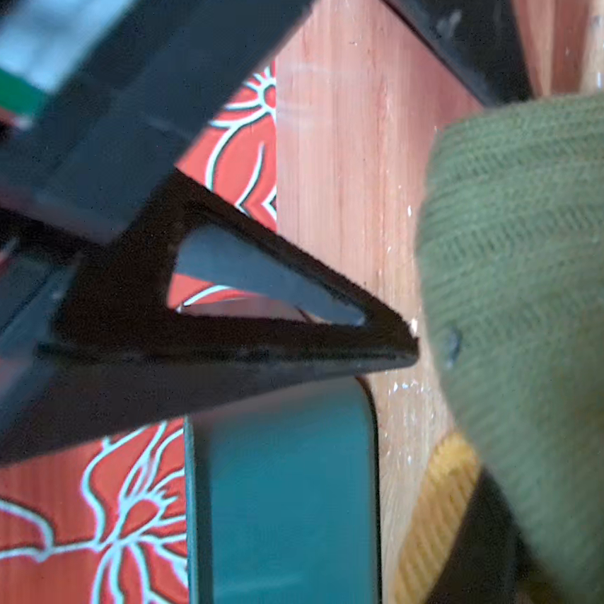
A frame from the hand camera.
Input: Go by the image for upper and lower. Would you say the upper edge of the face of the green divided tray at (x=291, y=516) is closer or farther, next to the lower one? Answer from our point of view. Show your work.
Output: Normal (right, down, forward): [0.31, 0.18, -0.93]
Result: Closer
